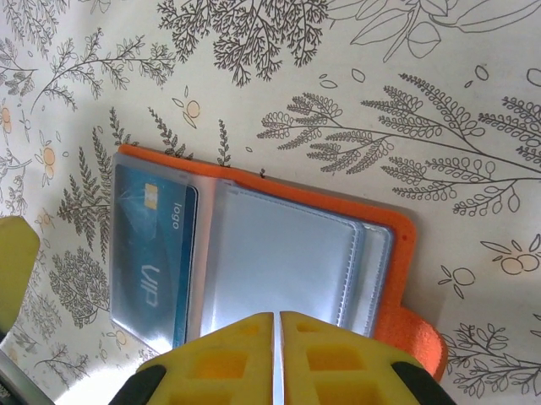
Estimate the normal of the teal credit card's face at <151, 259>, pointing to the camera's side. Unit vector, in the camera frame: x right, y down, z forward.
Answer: (-0.54, 0.12, -0.83)
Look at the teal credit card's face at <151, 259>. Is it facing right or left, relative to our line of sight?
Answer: Left
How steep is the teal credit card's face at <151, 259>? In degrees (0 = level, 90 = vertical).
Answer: 3°
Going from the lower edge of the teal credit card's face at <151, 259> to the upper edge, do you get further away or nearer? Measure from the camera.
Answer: Nearer
